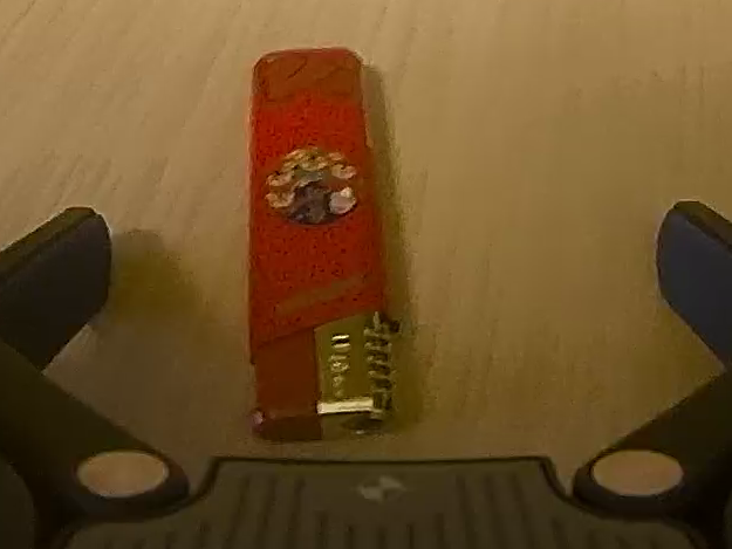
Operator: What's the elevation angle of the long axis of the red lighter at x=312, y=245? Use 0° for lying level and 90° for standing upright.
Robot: 1 deg
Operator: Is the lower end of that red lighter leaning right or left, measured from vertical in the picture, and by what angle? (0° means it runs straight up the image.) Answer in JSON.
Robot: {"direction": "right", "degrees": 4}
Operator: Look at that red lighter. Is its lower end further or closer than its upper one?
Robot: closer
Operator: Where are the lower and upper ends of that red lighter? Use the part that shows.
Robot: x=328, y=439 and x=300, y=49
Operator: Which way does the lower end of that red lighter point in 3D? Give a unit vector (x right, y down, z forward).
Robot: x=0.09, y=0.85, z=-0.51
